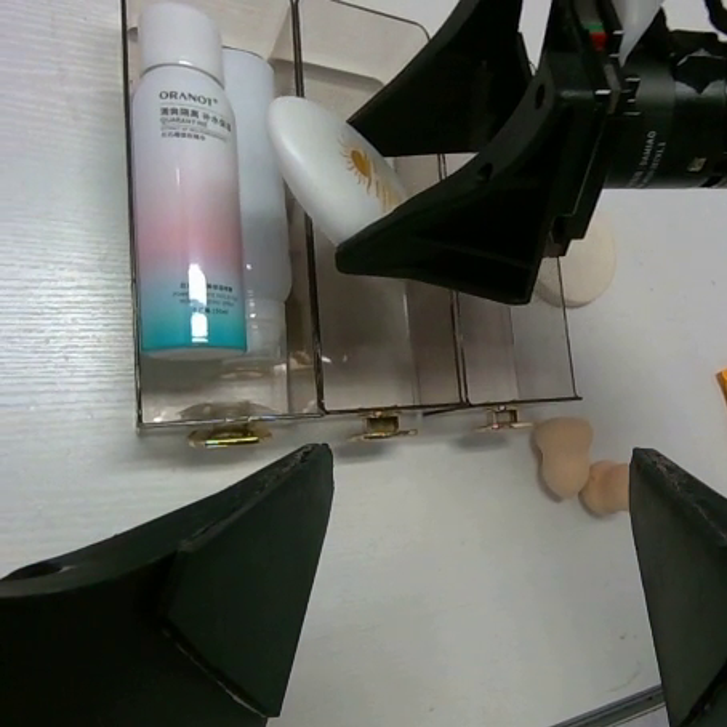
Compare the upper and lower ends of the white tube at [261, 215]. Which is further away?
the upper end

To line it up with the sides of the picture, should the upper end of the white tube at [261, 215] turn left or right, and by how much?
turn it right by 5 deg

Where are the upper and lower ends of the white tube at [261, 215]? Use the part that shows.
[248, 50] and [273, 361]

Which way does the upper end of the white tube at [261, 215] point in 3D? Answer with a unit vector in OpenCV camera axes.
[-0.08, -0.99, 0.09]

